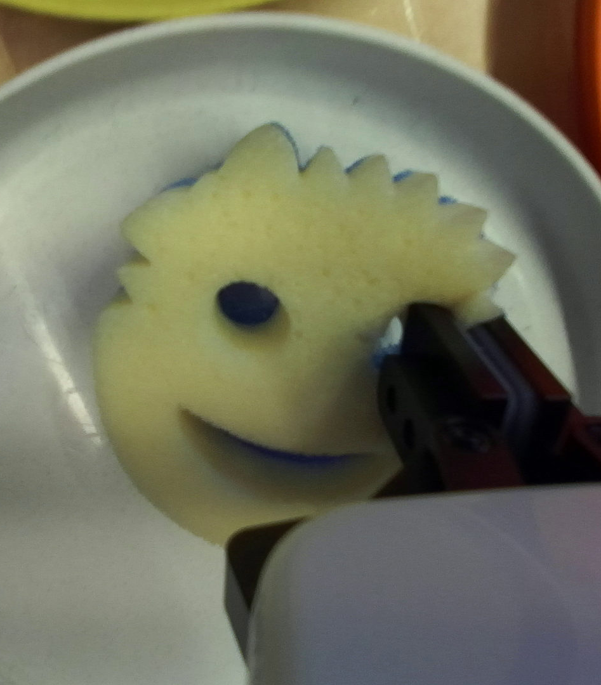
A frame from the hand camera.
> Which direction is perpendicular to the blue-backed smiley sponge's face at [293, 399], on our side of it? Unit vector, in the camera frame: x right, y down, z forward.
x=0.04, y=0.35, z=-0.93
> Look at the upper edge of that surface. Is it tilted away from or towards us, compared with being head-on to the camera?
towards
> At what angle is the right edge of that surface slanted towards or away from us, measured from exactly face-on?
away by 2 deg
